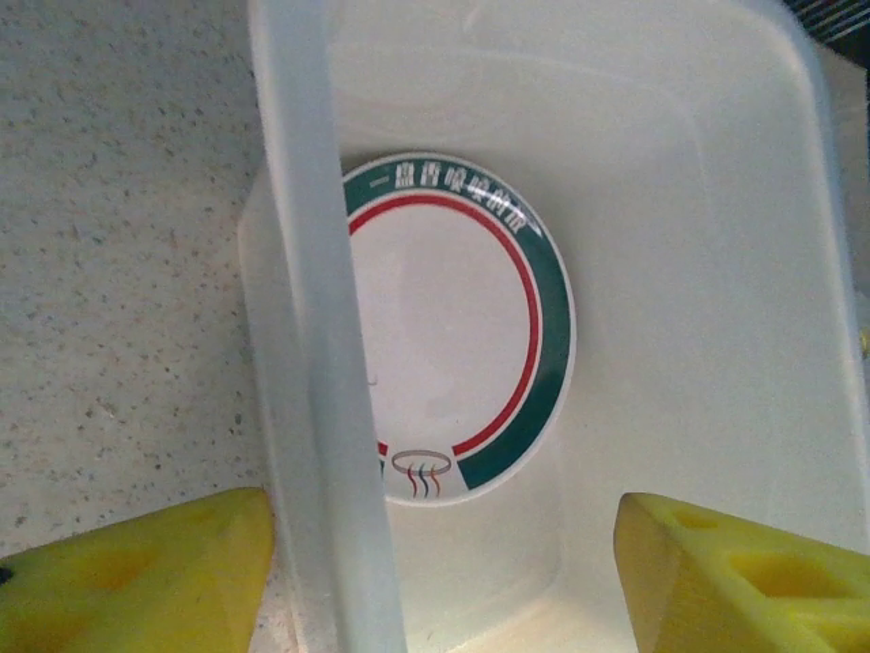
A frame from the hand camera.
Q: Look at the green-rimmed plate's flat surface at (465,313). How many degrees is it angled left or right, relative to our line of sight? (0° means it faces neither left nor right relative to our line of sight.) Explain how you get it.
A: Normal (right, down, forward): x=0.44, y=0.00, z=-0.90
Result: 29° right.
